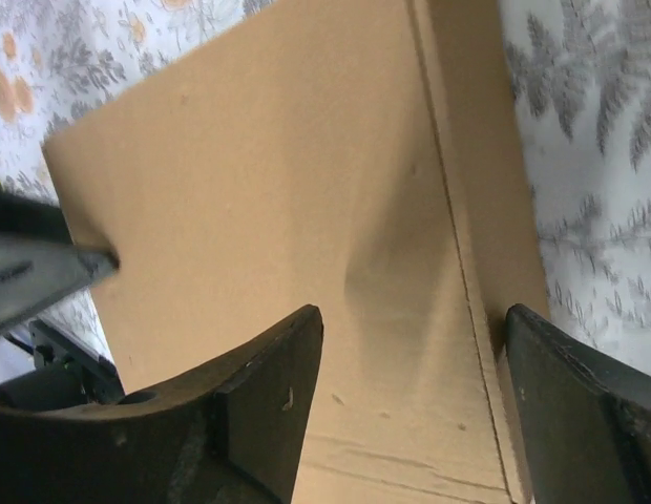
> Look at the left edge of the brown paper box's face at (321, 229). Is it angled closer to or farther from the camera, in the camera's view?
Farther.
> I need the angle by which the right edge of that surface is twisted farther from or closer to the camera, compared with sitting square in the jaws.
30° closer.
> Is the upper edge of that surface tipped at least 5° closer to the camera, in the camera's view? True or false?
True.
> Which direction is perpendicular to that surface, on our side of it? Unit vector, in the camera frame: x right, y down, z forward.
x=-0.66, y=0.24, z=-0.71
